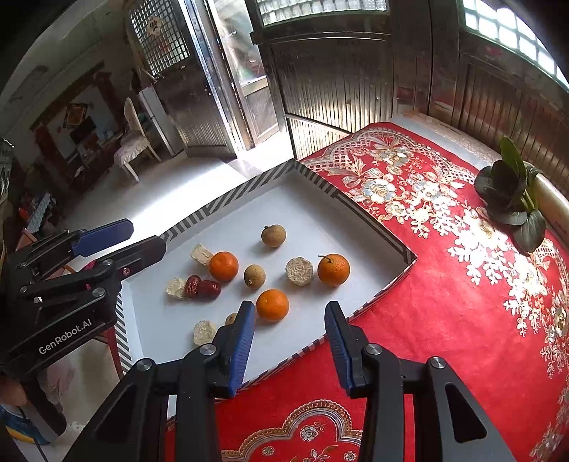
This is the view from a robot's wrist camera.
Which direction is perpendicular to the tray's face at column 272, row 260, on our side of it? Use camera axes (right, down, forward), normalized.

[-0.19, -0.61, -0.77]

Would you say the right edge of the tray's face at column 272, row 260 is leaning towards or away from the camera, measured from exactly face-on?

Towards.

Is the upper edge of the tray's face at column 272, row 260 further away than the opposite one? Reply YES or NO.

YES

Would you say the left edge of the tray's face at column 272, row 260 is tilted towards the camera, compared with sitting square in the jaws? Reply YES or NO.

NO

